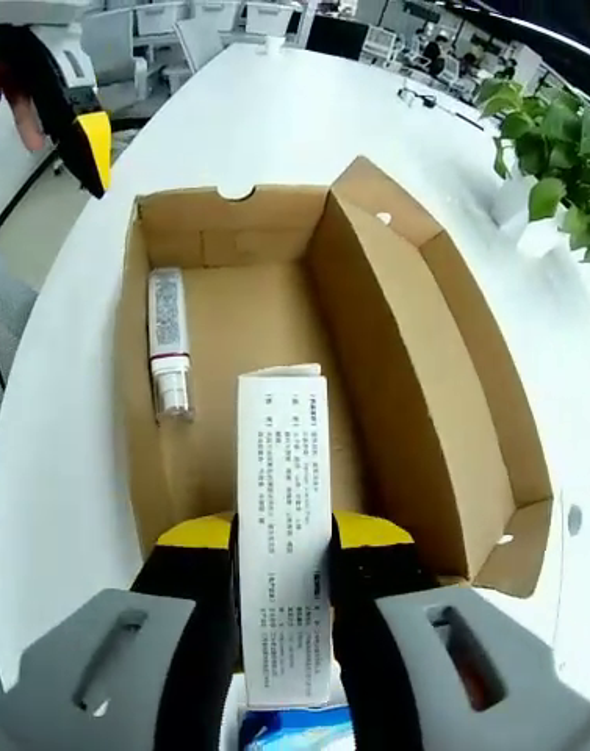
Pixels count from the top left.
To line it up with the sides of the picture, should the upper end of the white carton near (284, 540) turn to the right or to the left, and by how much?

Turn it right by 2 degrees.

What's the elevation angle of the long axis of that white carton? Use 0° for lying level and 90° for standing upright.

4 degrees.

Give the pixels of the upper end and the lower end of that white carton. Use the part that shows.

(280, 365) and (289, 708)

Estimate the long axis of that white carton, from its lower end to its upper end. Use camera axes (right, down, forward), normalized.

[-0.04, -0.94, 0.33]

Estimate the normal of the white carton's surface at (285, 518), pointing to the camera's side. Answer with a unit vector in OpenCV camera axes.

[0.12, -0.33, -0.94]

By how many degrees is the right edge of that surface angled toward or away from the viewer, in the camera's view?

Away by 5 degrees.

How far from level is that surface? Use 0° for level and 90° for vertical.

6 degrees.

